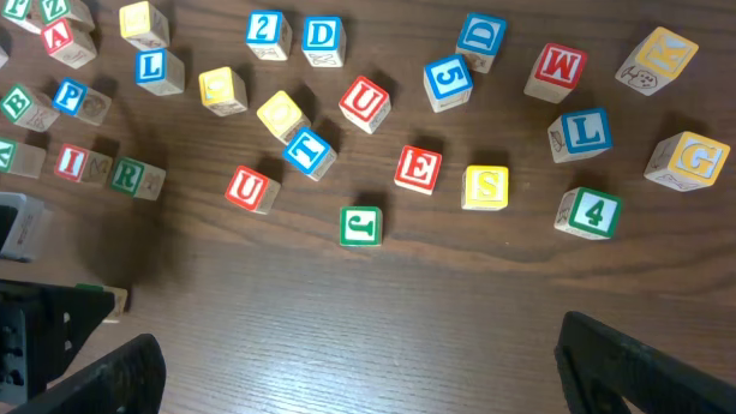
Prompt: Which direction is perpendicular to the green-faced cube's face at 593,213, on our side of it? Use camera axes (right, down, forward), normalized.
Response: x=-0.13, y=-0.10, z=-0.99

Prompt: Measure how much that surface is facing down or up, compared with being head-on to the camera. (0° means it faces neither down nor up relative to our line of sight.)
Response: Up by 5 degrees

